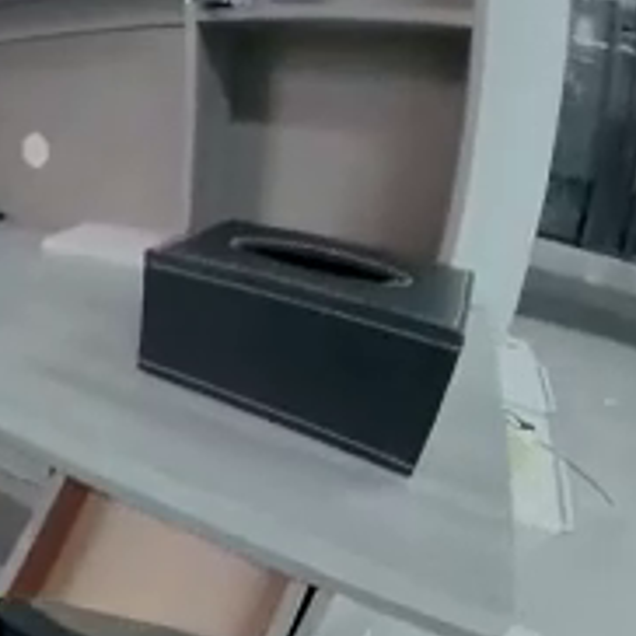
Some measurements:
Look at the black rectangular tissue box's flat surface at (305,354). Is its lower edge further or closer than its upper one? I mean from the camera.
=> Further
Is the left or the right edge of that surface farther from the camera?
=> The left edge
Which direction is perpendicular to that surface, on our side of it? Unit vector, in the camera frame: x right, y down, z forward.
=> (-0.30, 0.32, -0.90)
